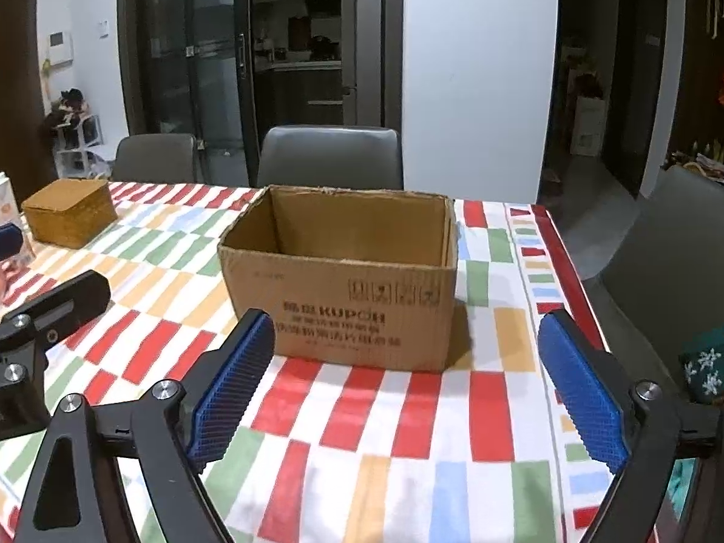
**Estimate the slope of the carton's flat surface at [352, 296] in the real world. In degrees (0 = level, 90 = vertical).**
89 degrees

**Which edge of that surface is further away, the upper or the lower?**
The lower edge

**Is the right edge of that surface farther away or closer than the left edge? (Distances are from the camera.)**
Closer

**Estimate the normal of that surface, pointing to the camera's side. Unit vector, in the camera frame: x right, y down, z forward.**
x=-0.19, y=0.62, z=-0.76

